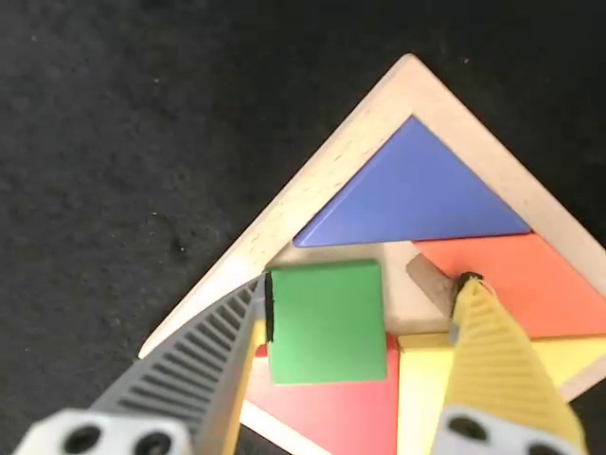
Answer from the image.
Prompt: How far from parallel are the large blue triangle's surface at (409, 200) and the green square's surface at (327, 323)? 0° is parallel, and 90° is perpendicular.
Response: 3 degrees.

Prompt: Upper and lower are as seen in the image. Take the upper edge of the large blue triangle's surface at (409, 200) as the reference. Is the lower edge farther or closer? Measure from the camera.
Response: Farther.

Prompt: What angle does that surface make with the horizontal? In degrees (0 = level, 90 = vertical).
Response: 0 degrees.

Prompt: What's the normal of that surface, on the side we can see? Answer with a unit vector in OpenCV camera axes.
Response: [0.01, 0.43, -0.90]

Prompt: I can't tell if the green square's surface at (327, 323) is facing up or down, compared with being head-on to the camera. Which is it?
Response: Down.

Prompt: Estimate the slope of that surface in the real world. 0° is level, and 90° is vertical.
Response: 3 degrees.

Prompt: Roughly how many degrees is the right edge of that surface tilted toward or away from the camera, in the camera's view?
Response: 3 degrees away.

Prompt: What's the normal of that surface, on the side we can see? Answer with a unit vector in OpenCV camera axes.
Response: [0.00, 0.39, -0.92]

